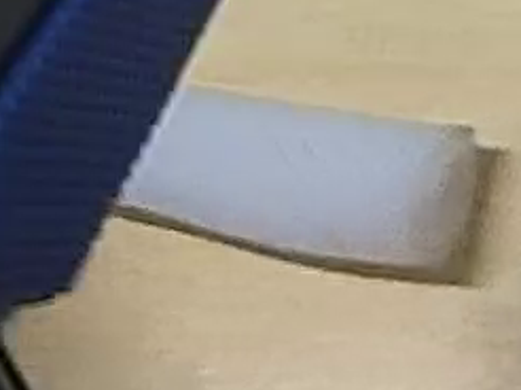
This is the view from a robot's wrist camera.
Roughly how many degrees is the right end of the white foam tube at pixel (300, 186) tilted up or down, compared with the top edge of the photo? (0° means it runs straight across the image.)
down by 13°
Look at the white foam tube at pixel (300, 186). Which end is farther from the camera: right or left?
the left end
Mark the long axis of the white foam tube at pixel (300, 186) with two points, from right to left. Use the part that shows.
(477, 222) and (126, 140)
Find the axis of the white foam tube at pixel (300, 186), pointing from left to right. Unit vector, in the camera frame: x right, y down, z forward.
x=0.80, y=0.17, z=-0.58
